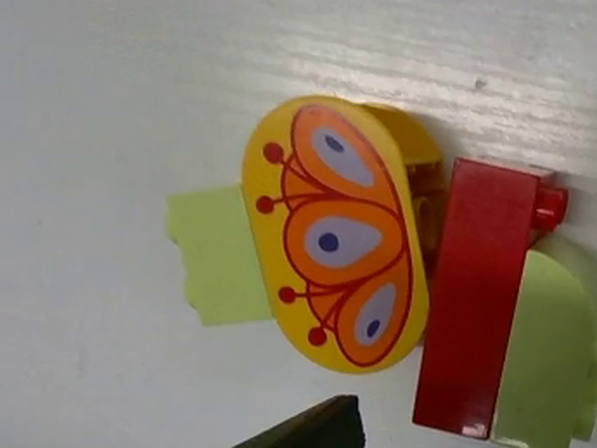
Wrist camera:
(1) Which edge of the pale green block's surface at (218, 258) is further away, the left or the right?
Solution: Left.
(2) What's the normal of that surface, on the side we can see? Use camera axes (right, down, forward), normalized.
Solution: x=-0.46, y=0.12, z=-0.88
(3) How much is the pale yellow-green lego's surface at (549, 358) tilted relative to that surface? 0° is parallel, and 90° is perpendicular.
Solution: 1 degree.
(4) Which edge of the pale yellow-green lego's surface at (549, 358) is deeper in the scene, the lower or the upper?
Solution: Lower.
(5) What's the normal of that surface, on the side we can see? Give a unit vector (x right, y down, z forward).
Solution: x=-0.44, y=0.12, z=-0.89
